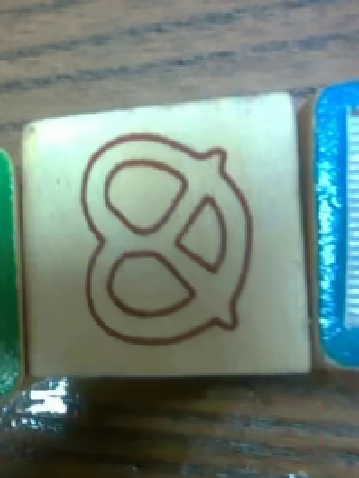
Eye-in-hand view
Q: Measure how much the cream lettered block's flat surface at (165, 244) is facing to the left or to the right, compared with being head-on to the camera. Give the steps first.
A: Normal (right, down, forward): x=0.12, y=-0.18, z=-0.98
Result: Right by 6°
